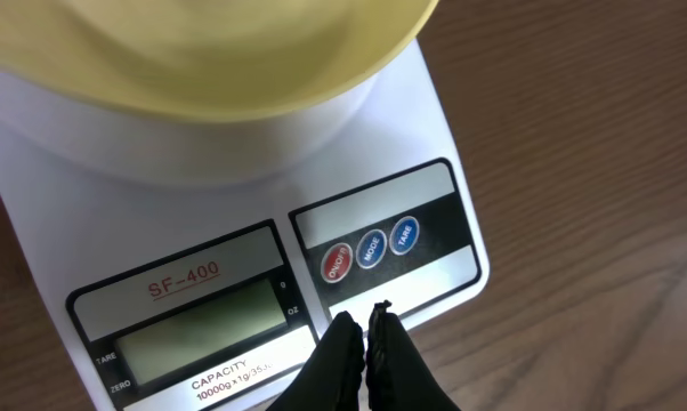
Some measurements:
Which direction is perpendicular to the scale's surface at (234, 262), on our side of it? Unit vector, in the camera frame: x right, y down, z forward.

[0.23, 0.03, -0.97]

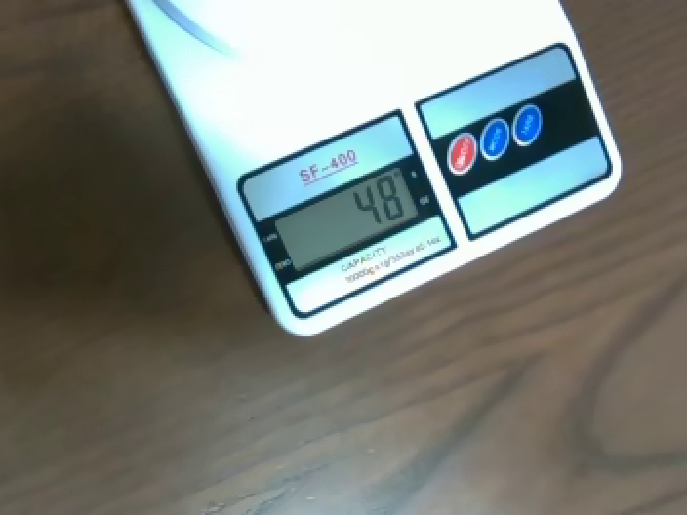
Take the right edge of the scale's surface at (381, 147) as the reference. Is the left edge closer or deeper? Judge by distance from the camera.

Closer.

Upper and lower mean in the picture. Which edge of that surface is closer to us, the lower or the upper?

Lower.

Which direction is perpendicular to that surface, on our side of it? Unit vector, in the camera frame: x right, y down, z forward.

[0.25, -0.12, -0.96]

